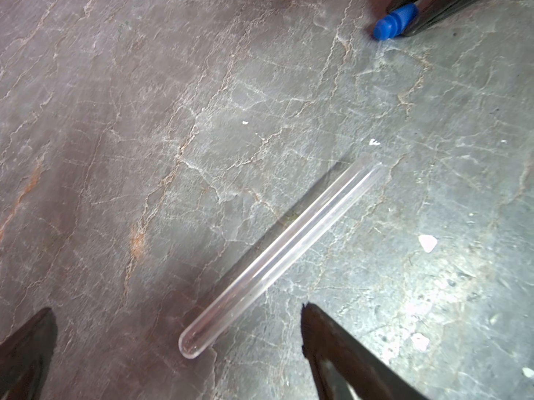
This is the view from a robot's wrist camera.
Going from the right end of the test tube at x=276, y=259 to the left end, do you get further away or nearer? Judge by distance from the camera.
Nearer.
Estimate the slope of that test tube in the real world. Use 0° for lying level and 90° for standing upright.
2 deg.
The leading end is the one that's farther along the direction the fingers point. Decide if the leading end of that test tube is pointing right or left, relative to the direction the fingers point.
Right.
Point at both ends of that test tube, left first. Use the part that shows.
x=180, y=352 and x=377, y=160
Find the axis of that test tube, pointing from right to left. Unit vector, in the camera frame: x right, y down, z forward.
x=-0.70, y=0.66, z=-0.27
